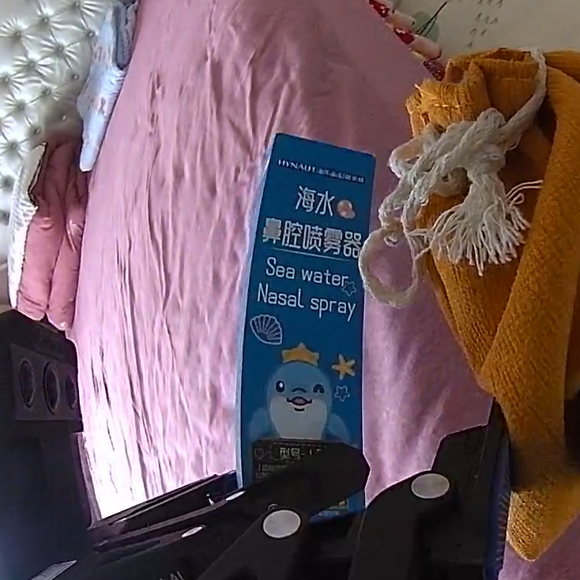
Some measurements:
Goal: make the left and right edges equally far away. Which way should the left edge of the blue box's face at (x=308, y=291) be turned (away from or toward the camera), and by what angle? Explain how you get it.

Normal (right, down, forward): (0.00, -0.25, -0.97)
Result: turn it 2° away from the camera

